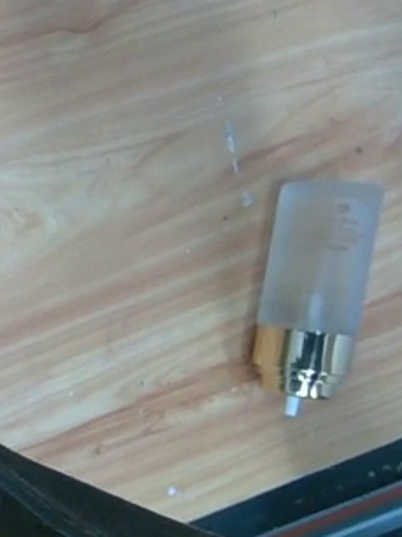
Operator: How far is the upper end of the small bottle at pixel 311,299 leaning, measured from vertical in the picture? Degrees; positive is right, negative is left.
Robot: 8
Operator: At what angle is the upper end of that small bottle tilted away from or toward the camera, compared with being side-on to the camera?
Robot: Toward by 2°.
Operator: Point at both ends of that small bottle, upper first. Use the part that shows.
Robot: 328,179 and 294,415
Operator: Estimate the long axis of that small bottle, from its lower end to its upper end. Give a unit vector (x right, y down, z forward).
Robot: [0.09, -1.00, -0.01]
